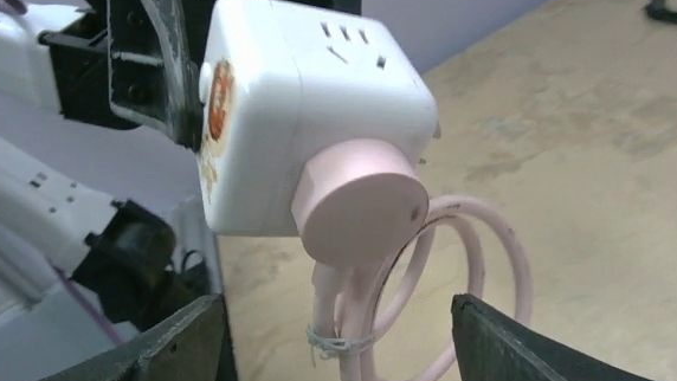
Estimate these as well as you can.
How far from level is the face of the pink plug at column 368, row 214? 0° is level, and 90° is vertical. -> 83°
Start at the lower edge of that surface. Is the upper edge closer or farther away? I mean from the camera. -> closer
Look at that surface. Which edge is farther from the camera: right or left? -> right
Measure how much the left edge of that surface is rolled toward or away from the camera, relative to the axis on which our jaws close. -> toward by 15°
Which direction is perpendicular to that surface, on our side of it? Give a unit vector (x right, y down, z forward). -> [0.25, 0.57, -0.78]
